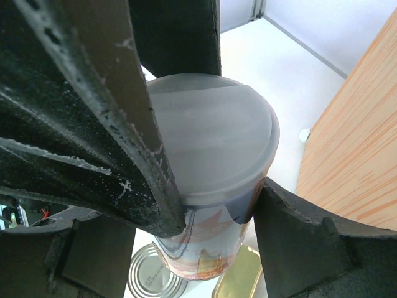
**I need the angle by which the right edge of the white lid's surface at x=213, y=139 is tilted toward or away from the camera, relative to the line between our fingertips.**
Toward the camera by 2°

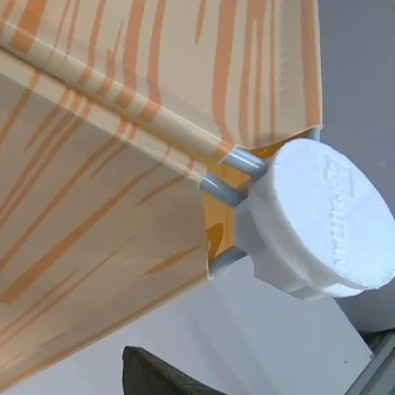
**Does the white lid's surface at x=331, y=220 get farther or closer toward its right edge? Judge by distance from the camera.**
Farther

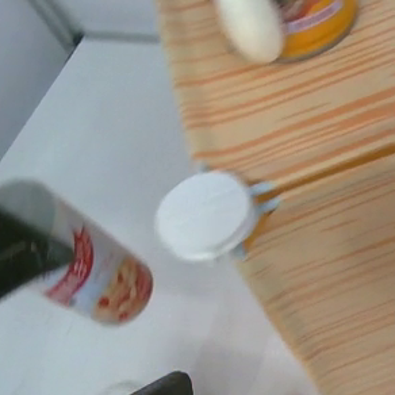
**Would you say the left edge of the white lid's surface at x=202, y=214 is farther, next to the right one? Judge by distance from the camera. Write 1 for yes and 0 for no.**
1

